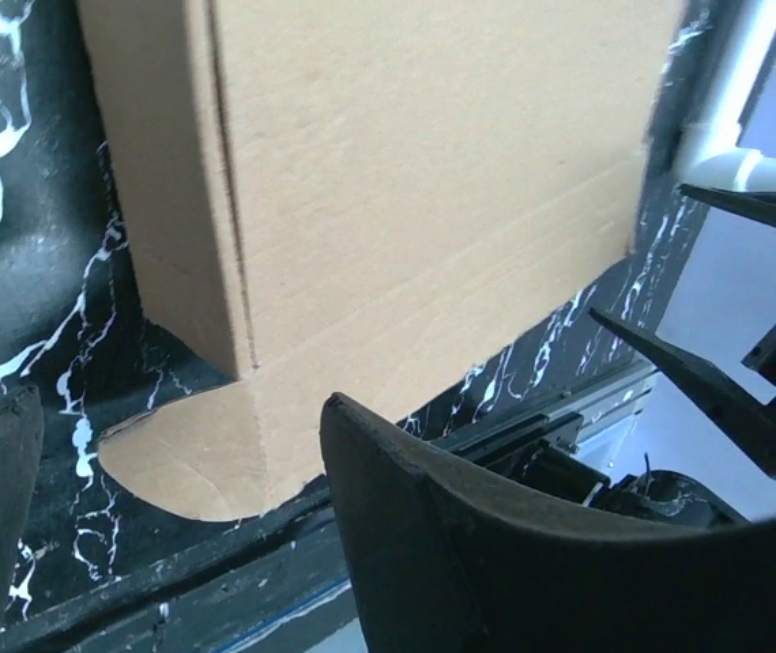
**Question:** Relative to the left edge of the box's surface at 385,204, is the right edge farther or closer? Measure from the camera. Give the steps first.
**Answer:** Normal (right, down, forward): [0.77, 0.36, -0.53]
Result: farther

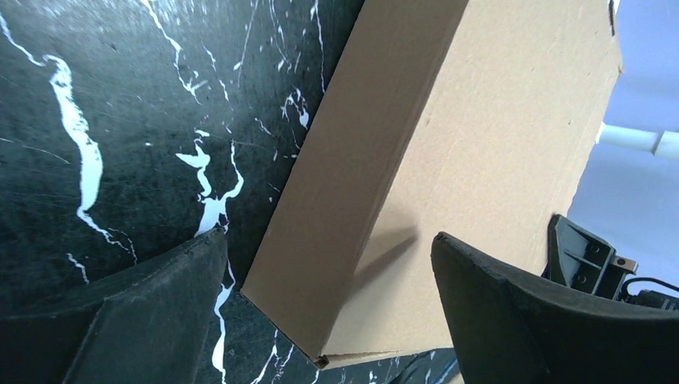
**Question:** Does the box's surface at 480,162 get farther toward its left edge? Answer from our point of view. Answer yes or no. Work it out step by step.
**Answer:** Normal (right, down, forward): [0.67, 0.25, -0.70]
Result: no

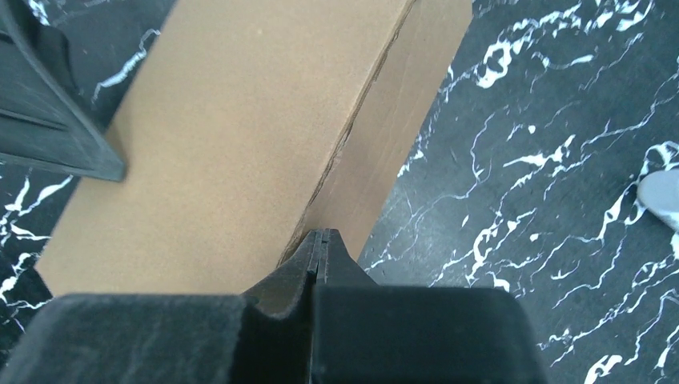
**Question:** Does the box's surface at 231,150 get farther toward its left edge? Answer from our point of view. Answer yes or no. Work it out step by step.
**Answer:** Normal (right, down, forward): [-0.44, -0.19, -0.88]
Result: yes

